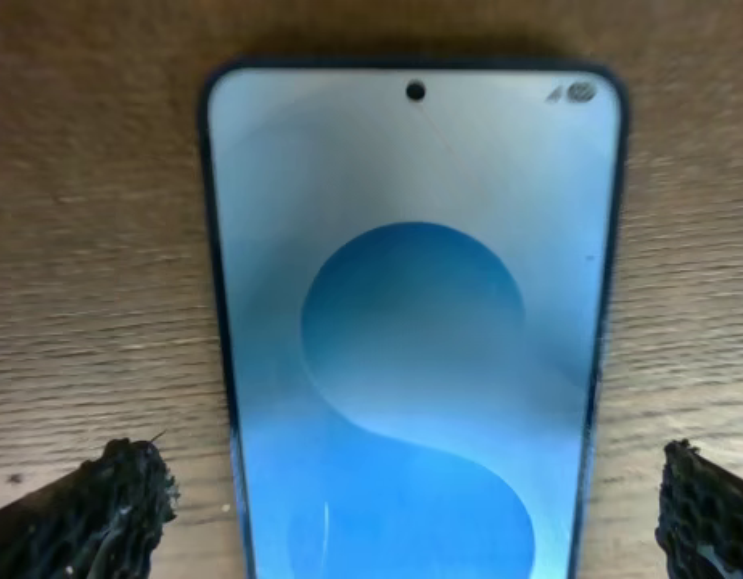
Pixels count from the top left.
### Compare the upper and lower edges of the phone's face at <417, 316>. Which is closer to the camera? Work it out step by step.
Normal (right, down, forward): [-0.07, 0.29, -0.95]
Result: upper

